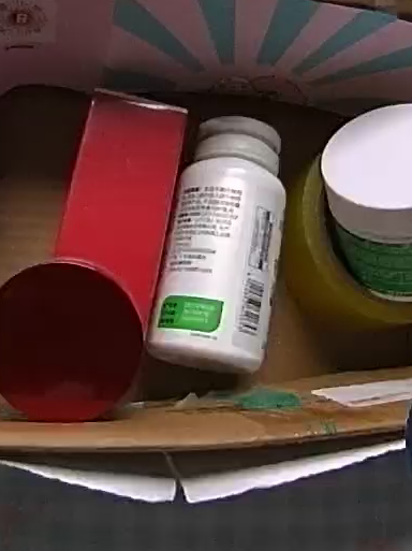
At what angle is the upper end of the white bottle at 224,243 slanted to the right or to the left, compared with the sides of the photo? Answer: 8 degrees right
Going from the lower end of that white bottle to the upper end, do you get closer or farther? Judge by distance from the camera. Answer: farther
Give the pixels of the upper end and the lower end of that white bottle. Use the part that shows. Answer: 241,116 and 205,368
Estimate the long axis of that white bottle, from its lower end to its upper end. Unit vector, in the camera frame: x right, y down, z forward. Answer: [0.14, -0.94, 0.31]
